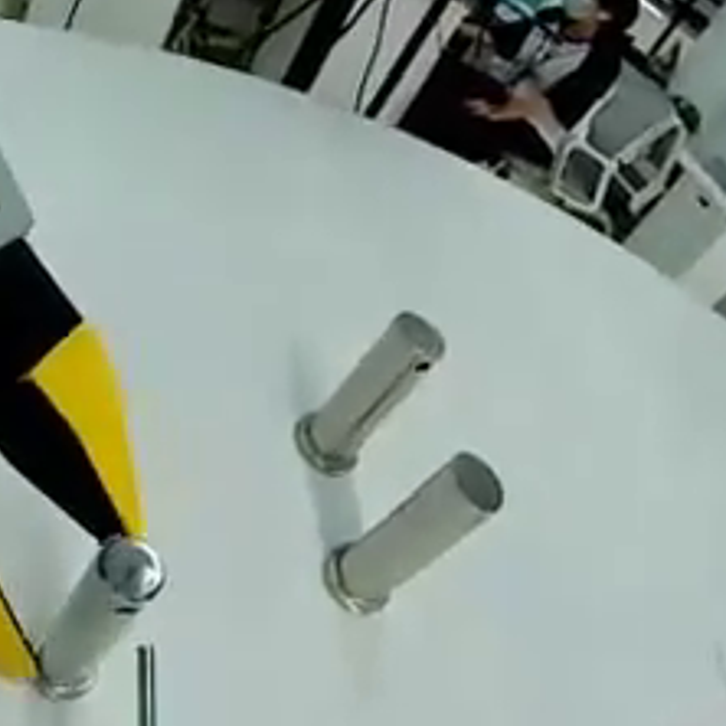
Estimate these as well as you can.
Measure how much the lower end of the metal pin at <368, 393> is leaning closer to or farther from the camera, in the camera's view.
36° farther from the camera
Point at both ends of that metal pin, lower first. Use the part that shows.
<307, 462> and <428, 323>
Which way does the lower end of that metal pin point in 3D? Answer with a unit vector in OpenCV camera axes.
x=-0.54, y=0.64, z=0.55
